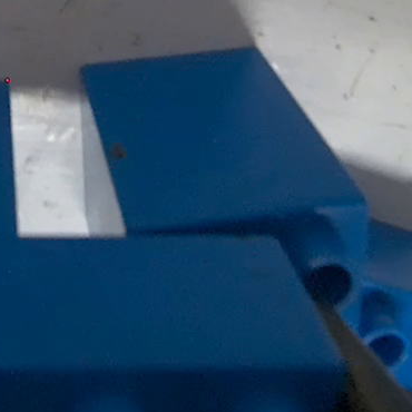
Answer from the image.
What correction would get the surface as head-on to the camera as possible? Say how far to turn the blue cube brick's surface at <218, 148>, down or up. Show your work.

Normal (right, down, forward): (0.09, -0.74, -0.66)
Result: turn it 52 deg down

